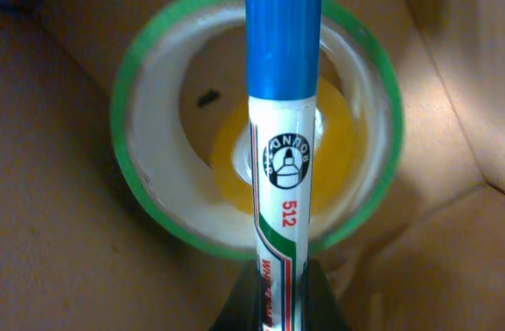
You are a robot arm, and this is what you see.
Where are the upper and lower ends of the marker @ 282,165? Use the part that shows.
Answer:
281,0 and 283,330
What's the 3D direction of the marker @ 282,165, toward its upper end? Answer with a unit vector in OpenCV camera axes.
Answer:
x=-0.04, y=-0.93, z=-0.36
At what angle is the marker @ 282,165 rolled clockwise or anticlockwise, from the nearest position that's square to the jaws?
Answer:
0°
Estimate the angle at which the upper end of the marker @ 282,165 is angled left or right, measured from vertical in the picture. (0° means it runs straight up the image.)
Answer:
0°
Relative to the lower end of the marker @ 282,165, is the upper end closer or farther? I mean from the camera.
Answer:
Closer
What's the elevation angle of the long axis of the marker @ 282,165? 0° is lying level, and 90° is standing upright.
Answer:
1°
